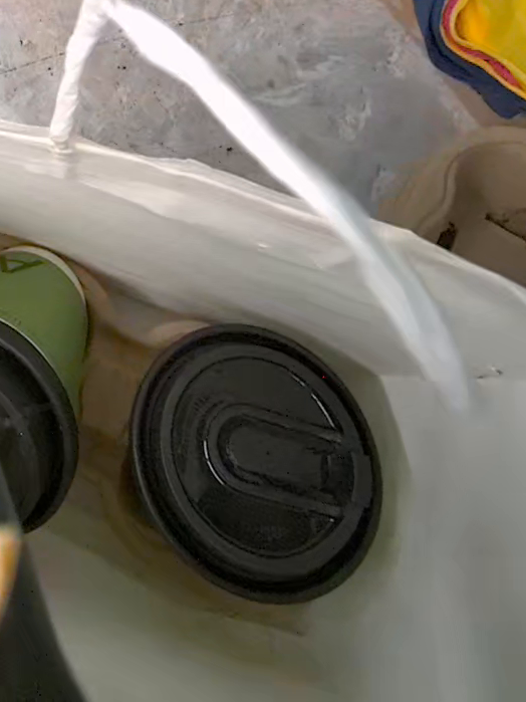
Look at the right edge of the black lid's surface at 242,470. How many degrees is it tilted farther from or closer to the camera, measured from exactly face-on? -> 7 degrees farther.
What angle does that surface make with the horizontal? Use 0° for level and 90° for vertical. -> 7 degrees.
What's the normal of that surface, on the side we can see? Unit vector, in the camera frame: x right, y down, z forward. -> [0.16, -0.11, -0.98]
